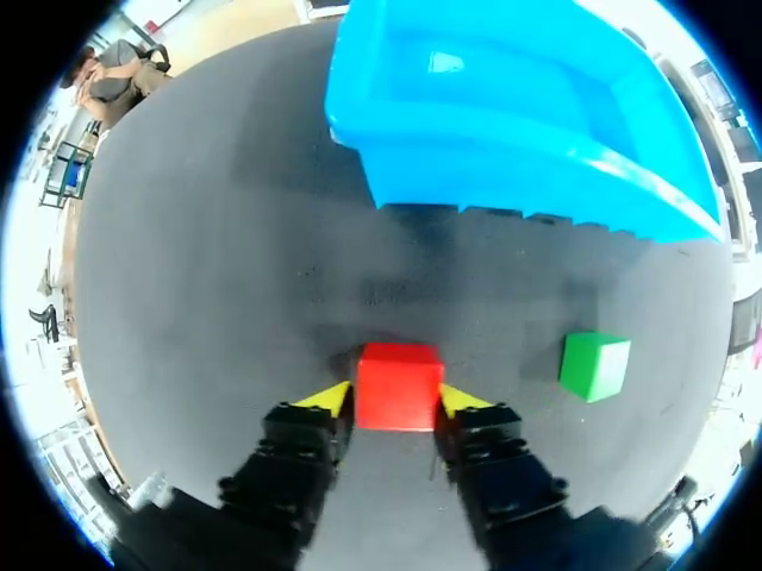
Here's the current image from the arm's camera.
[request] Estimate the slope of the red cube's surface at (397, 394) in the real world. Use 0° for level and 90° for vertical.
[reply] 1 degree
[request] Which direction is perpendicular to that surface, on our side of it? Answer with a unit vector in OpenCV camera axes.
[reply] [-0.05, -0.03, -1.00]
